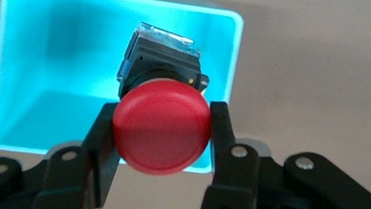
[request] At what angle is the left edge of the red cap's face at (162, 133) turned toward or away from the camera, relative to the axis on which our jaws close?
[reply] 3 deg toward the camera.
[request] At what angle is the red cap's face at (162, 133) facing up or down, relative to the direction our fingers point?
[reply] 1 deg down.
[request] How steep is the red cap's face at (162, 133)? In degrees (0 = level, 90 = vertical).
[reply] 3 deg.
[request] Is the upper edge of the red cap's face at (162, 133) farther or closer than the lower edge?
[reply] Closer.
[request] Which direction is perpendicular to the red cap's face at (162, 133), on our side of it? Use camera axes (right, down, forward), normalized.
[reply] x=0.04, y=0.40, z=-0.92
